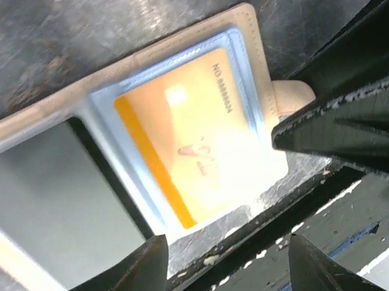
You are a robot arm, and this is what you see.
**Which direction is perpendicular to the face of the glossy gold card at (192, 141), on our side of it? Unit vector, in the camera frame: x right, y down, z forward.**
(0.31, 0.41, -0.86)

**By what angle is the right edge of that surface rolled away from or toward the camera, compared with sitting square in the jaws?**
23 degrees away from the camera

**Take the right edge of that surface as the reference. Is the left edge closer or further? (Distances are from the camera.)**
closer

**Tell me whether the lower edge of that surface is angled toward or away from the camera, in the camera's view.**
away from the camera

